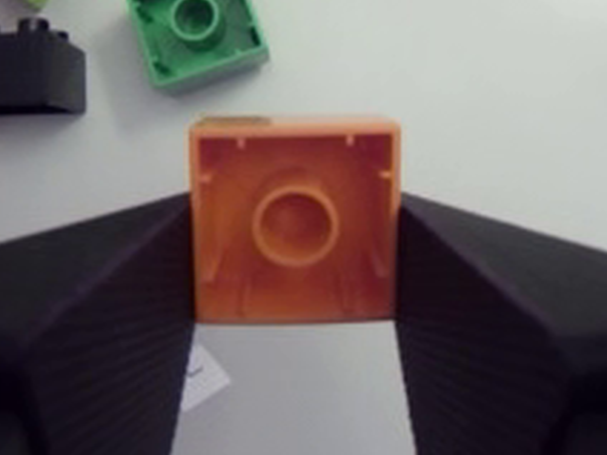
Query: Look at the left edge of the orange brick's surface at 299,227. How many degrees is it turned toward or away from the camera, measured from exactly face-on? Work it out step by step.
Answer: Normal (right, down, forward): (0.03, 0.27, -0.96)
Result: toward the camera by 2°
